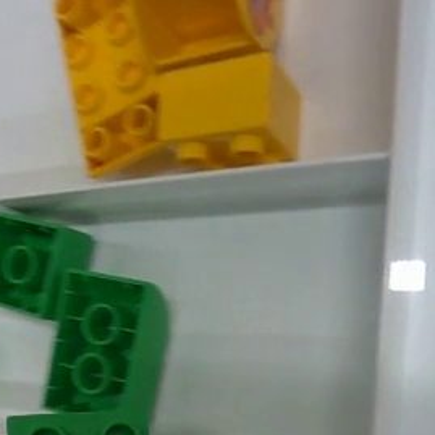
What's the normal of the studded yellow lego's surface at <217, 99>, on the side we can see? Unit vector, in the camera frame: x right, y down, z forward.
[-0.37, -0.16, -0.92]
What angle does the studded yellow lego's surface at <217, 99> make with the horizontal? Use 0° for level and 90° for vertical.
3°
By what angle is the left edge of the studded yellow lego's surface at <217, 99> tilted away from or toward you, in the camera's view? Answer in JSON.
{"direction": "away", "degrees": 23}
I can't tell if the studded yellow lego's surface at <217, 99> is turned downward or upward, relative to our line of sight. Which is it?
up
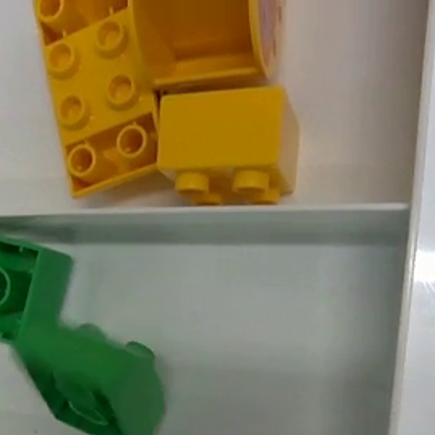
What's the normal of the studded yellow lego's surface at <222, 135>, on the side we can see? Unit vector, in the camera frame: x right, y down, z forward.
[-0.24, -0.15, -0.96]
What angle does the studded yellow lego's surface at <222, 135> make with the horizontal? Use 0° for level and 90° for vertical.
2°
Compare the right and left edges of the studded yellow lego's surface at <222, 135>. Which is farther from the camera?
left
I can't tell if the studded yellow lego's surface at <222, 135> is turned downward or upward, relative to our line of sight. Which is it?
up
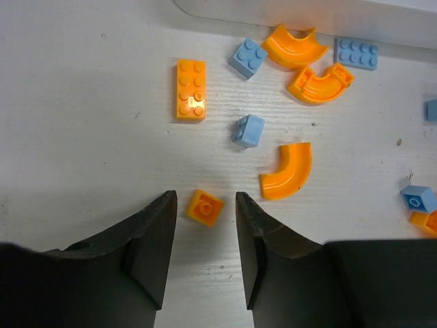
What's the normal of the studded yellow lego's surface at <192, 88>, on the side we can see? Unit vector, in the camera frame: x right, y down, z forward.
[0.26, 0.01, -0.97]
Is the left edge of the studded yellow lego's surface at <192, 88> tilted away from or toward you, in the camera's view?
toward
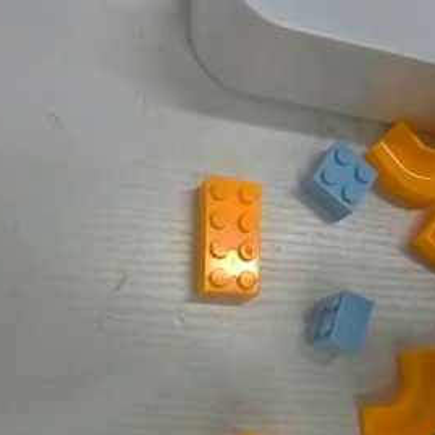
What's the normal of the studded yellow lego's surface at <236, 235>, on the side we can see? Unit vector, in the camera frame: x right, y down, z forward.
[0.30, -0.26, -0.92]
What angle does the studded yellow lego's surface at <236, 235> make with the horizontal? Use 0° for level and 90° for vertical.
3°
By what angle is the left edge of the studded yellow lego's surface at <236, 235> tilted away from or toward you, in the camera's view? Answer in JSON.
{"direction": "toward", "degrees": 19}
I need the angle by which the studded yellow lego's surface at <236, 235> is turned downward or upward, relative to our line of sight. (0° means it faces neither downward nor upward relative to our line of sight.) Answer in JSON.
{"direction": "up", "degrees": 15}
